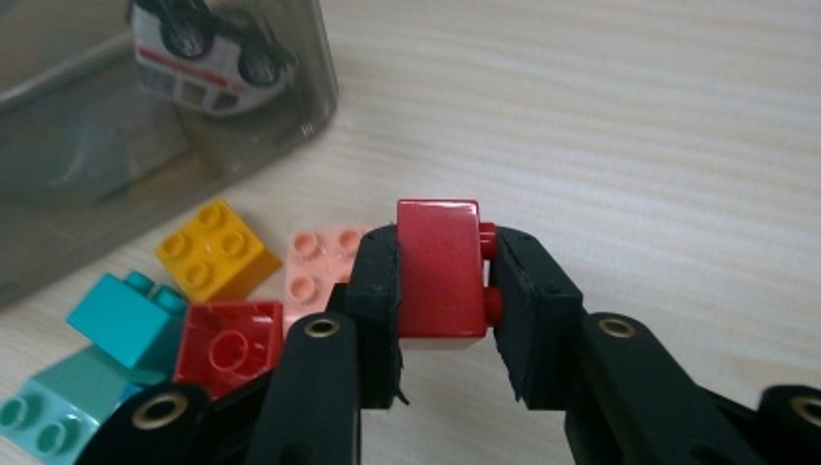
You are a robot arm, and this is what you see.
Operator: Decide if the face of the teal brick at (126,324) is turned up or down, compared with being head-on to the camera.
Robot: up
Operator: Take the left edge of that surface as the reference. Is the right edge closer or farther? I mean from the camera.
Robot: closer
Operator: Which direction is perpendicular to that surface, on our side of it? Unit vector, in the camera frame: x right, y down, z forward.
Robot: (-0.08, -0.39, -0.92)
